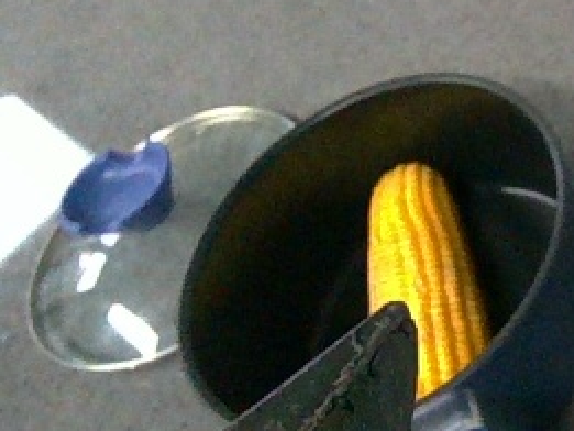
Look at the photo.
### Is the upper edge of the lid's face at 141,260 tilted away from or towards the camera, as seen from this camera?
away

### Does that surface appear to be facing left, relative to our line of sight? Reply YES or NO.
YES

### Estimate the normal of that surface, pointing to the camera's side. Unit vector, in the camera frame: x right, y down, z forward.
x=-0.51, y=-0.56, z=-0.65

